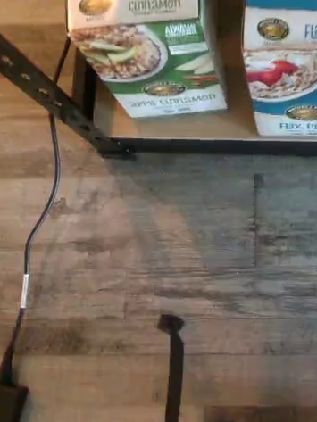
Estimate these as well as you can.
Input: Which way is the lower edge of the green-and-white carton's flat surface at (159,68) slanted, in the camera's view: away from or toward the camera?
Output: away
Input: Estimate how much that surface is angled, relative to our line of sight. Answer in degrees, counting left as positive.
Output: -1
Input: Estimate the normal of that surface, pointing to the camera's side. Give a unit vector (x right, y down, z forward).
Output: [0.03, 0.97, -0.25]
